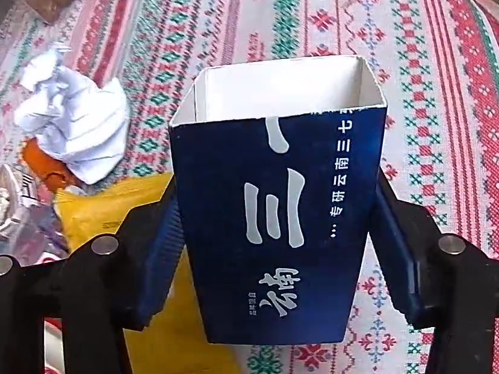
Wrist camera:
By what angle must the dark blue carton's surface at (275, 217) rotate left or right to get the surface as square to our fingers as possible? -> turn it left by 2°
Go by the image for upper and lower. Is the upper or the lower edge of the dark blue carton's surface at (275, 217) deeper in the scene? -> lower
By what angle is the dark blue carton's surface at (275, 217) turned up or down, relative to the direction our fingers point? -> down by 2°
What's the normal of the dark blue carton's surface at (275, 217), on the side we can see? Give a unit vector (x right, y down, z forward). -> x=-0.04, y=0.54, z=-0.84
